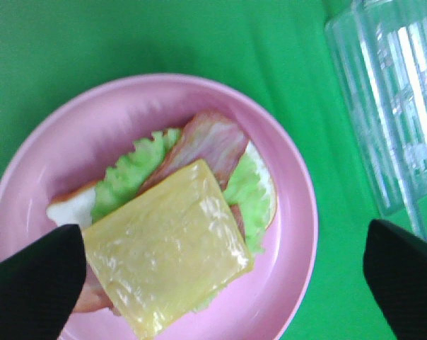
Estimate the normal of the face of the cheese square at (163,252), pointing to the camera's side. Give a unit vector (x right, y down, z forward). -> x=0.29, y=0.17, z=-0.94
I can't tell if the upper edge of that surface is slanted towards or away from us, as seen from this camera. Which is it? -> Towards
